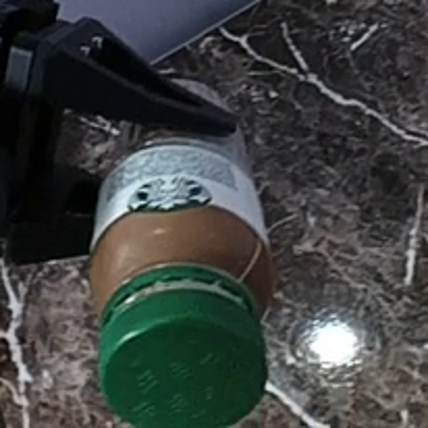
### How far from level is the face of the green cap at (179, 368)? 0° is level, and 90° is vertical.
63 deg.

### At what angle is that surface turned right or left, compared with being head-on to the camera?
1 deg right.

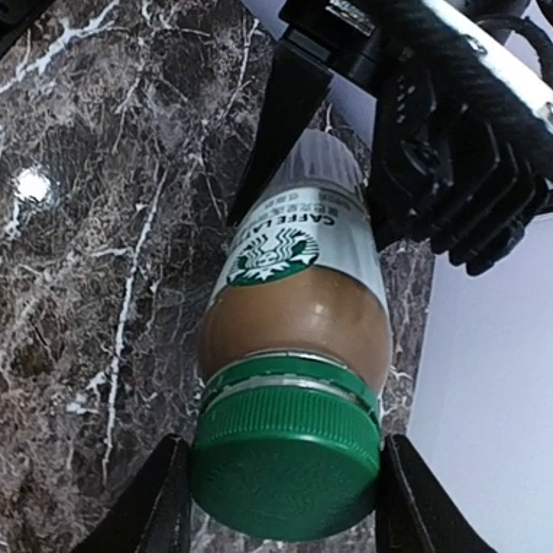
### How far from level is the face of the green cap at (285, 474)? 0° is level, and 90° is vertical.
59 deg.

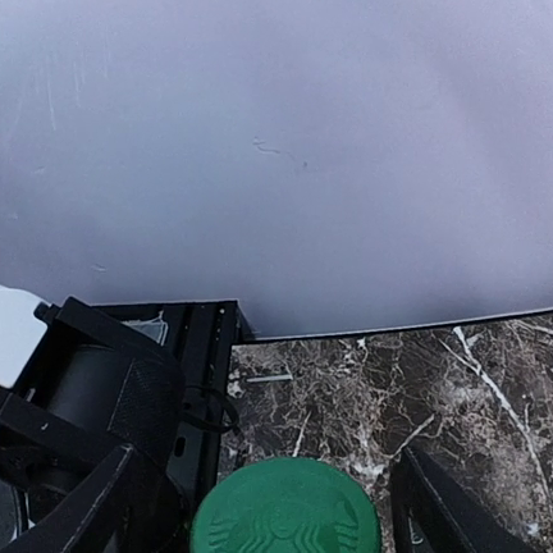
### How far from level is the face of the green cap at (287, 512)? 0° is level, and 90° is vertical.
7 deg.

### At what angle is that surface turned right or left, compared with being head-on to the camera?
1 deg left.

